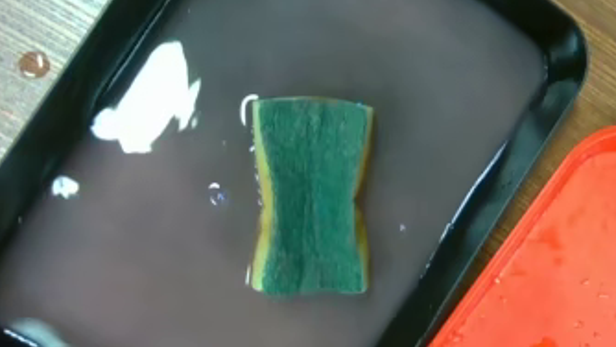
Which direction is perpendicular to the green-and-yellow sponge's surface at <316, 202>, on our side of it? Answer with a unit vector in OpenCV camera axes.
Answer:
(-0.03, 0.08, -1.00)
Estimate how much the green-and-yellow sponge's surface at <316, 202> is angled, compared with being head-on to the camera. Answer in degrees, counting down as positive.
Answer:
7
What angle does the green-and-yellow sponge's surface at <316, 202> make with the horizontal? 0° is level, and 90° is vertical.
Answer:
3°
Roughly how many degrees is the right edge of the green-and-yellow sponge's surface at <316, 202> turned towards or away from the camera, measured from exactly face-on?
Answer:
1° towards
